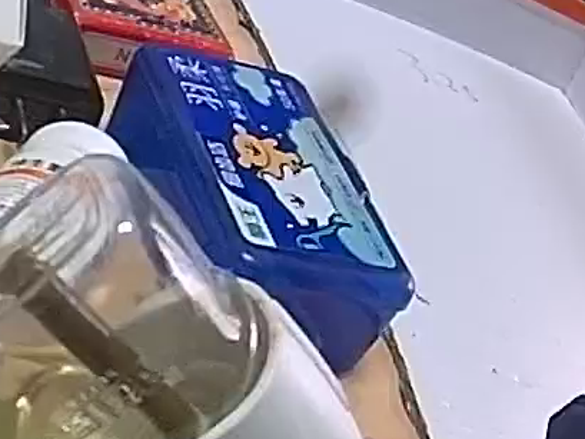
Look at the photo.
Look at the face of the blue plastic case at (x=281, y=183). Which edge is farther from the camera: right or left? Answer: right
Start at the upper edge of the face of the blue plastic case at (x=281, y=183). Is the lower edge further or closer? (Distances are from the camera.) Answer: closer
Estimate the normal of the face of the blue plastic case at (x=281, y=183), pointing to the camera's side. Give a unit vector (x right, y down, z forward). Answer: (0.45, -0.73, -0.51)
